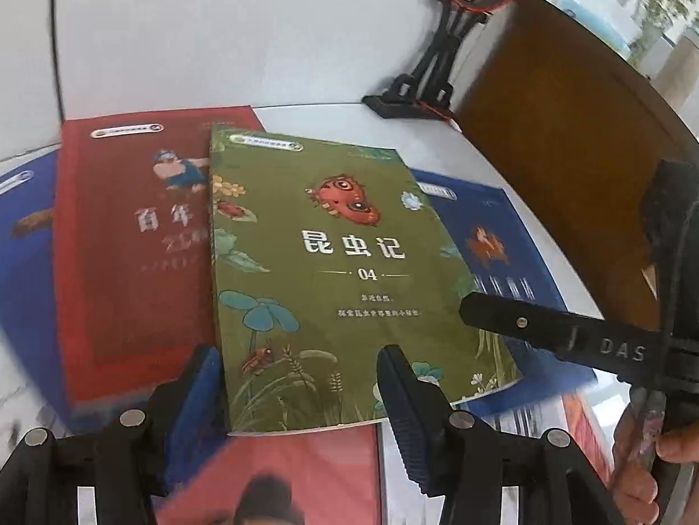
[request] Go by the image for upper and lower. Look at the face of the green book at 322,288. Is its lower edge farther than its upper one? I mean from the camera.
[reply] no
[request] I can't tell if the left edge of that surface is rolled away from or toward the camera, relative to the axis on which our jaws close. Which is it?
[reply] toward
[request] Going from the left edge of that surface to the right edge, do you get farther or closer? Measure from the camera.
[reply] farther
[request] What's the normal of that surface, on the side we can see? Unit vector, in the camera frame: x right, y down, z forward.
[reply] x=0.38, y=-0.62, z=-0.68
